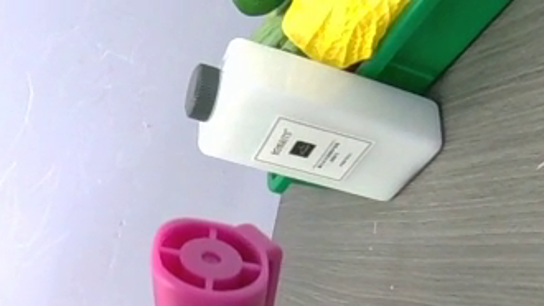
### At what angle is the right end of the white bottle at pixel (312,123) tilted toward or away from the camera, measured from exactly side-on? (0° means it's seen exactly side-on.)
21 degrees away from the camera

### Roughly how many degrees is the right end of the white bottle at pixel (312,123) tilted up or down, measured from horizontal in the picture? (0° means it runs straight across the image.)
15 degrees down

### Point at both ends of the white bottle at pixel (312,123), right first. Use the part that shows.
(437,157) and (188,89)

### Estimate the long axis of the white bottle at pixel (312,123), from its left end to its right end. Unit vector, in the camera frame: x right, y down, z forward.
[0.93, 0.23, 0.30]

